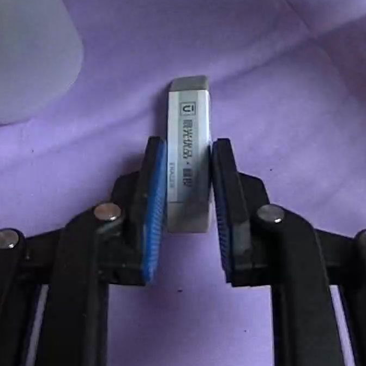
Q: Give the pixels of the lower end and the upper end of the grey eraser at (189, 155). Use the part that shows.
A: (190, 233) and (188, 76)
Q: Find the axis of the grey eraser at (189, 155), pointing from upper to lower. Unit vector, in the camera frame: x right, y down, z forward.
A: (0.00, 0.98, -0.17)
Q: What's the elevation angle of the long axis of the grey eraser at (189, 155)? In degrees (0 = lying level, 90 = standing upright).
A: 1°
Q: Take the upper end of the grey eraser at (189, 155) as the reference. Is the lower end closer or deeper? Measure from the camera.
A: closer
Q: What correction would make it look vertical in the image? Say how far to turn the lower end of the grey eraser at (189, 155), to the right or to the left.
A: turn it 1° to the left
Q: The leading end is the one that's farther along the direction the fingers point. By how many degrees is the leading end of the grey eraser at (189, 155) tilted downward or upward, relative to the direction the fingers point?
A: 44° upward
